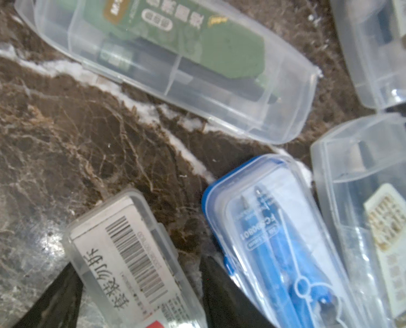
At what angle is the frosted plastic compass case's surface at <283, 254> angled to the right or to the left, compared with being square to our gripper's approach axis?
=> 8 degrees right
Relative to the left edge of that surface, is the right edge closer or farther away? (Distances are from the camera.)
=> Farther away
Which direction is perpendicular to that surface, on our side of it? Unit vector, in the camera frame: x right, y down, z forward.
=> (0.43, 0.04, -0.90)
